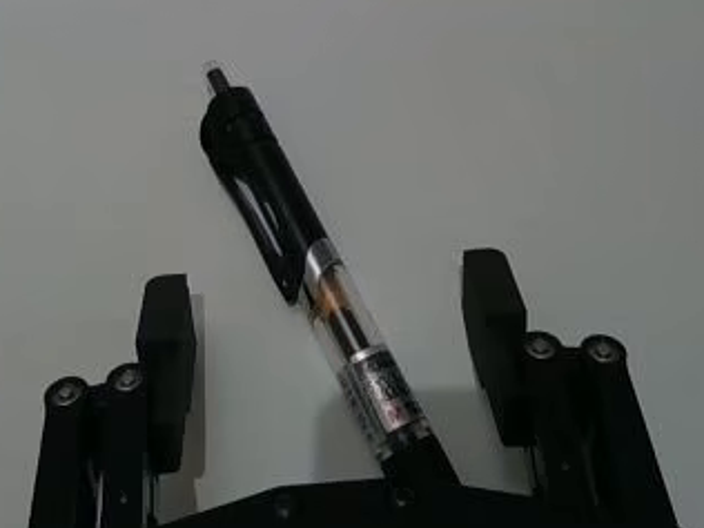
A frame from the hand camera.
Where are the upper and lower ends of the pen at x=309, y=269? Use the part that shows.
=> x=197, y=70 and x=437, y=494
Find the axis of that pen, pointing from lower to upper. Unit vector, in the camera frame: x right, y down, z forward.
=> x=-0.51, y=-0.84, z=0.18
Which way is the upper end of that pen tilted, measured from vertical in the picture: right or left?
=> Left.
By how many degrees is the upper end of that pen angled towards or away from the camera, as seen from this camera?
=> Away by 12°.
